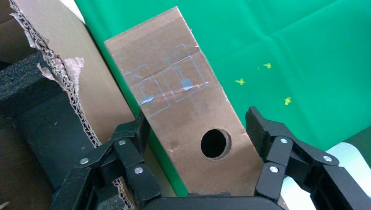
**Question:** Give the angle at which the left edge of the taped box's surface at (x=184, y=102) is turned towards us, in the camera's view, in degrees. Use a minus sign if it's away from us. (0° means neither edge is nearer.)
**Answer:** 1

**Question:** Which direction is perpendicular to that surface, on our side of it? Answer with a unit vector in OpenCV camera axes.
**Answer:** [0.03, 0.02, -1.00]

